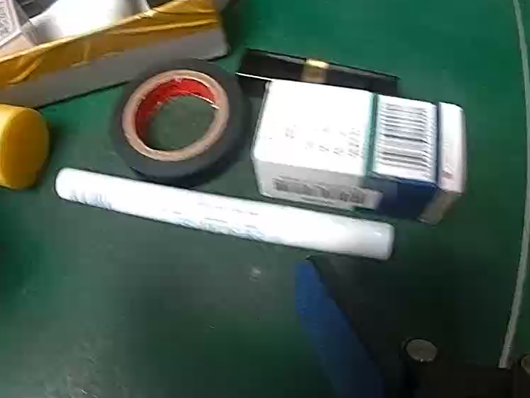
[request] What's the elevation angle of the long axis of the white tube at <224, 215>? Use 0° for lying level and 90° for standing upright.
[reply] 1 degree
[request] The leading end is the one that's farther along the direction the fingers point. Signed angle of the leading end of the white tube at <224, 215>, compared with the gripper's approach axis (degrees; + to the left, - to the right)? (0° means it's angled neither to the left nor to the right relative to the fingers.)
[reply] 65
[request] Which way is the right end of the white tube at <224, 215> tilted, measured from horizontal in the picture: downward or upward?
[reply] Down
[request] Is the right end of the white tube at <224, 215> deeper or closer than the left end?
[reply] Closer
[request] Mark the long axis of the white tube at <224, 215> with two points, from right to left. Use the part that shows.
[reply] <392, 244> and <55, 179>
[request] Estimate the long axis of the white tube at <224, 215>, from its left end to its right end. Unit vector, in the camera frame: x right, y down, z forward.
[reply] (0.98, 0.17, -0.12)
